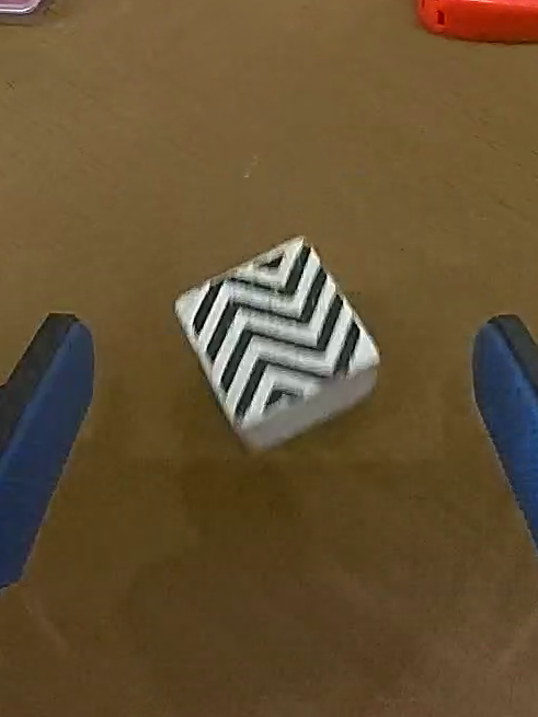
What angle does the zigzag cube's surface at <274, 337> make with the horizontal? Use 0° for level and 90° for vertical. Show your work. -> Normal (right, down, forward): x=-0.05, y=-0.30, z=-0.95
Up: x=-0.09, y=-0.29, z=-0.95
Result: 2°
